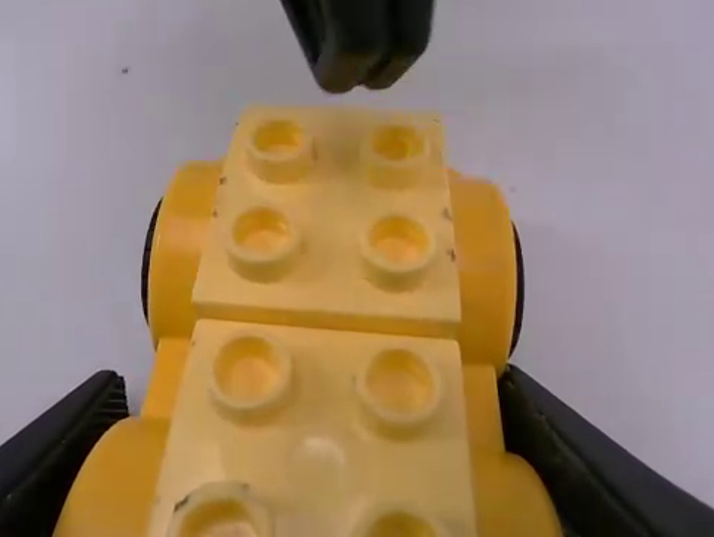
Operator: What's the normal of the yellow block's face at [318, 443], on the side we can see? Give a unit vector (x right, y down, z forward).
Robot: x=0.08, y=-0.56, z=-0.83
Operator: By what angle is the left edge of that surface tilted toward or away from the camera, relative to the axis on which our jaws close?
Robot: 1 deg toward
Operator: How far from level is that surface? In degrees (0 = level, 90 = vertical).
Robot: 2 deg
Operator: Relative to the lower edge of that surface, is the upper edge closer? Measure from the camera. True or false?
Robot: False
